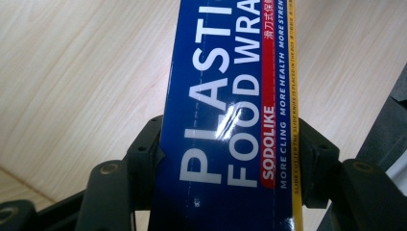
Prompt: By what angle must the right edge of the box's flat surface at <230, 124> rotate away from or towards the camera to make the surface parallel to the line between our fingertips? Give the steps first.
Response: Normal (right, down, forward): [-0.04, -0.26, -0.96]
Line between the fingertips: [1.00, 0.00, 0.00]
Result: Turn it 2 degrees away from the camera

